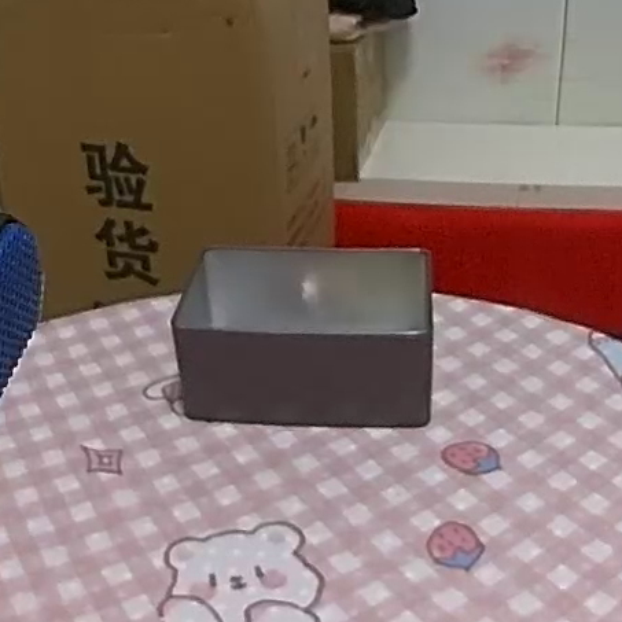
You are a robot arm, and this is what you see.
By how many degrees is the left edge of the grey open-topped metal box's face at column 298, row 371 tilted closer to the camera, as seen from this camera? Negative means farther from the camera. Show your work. Normal (right, down, forward): x=-0.09, y=0.54, z=-0.84
Result: -7
